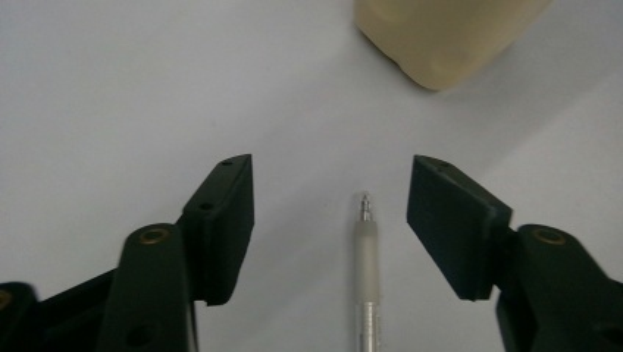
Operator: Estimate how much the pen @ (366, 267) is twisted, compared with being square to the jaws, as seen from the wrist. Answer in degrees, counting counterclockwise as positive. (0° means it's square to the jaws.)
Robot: 0
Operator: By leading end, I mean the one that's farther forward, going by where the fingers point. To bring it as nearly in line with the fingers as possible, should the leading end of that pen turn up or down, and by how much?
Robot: turn it 61 degrees down
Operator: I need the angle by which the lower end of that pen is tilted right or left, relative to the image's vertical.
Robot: 1 degree right
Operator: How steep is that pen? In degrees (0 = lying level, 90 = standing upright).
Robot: 3 degrees
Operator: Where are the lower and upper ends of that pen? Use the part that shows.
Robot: (368, 351) and (364, 192)
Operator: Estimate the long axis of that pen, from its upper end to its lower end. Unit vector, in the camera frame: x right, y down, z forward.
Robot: x=-0.01, y=0.98, z=-0.19
